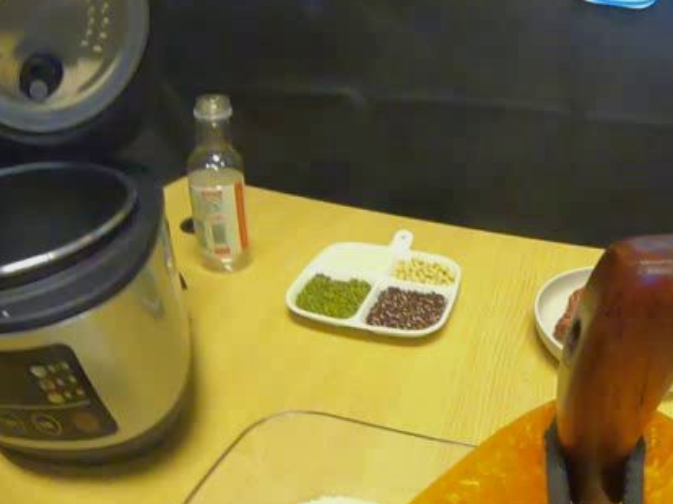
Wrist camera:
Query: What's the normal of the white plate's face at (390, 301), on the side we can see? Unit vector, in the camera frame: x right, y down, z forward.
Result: x=-0.05, y=-0.86, z=-0.50
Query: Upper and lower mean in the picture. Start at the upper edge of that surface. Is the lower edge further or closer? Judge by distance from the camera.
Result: Closer.
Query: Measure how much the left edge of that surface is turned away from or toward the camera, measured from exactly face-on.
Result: Away by 2°.
